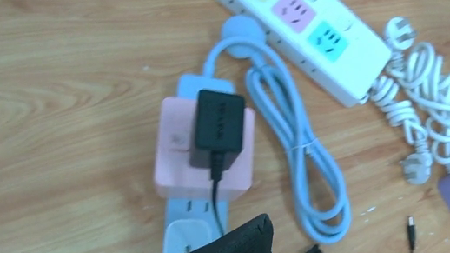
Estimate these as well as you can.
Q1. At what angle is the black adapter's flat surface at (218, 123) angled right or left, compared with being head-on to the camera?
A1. 6° right

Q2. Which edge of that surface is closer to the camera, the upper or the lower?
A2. Lower

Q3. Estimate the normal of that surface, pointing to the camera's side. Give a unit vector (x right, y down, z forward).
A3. (0.11, -0.27, -0.96)

